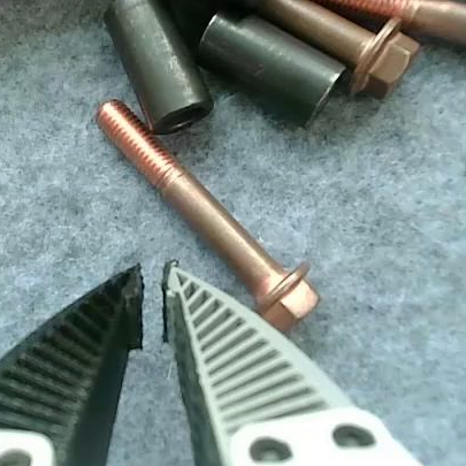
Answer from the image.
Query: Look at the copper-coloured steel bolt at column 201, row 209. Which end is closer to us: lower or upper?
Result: Lower
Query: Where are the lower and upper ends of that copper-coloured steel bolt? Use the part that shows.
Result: column 304, row 316 and column 101, row 105
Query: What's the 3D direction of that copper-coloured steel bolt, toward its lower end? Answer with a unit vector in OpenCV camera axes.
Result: [0.68, 0.71, -0.15]
